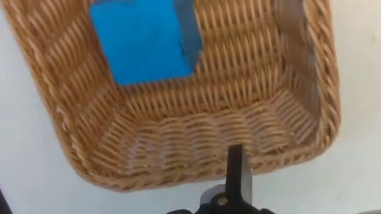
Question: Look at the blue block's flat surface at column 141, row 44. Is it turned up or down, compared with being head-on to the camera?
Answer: Down.

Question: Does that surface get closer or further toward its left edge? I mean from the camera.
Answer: Further.

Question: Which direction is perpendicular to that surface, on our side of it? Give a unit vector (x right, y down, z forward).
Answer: (-0.13, 0.48, -0.87)

